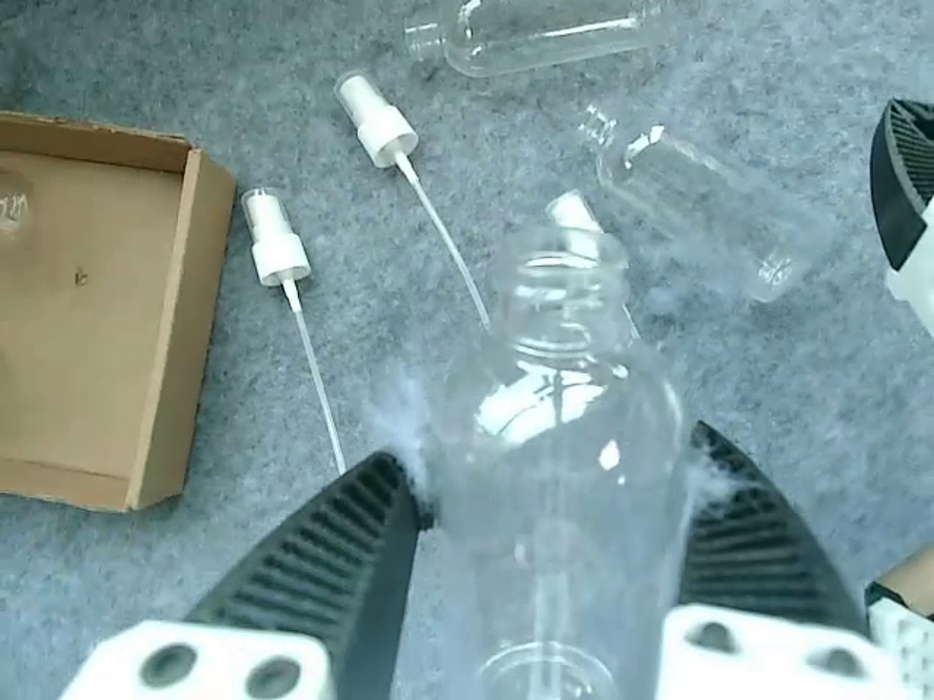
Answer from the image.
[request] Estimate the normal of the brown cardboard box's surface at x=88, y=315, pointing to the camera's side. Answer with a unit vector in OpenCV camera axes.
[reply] [-0.07, -0.05, -1.00]
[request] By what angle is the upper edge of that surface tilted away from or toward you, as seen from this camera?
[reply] Away by 7°
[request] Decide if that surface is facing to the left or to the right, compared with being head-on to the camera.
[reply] Left
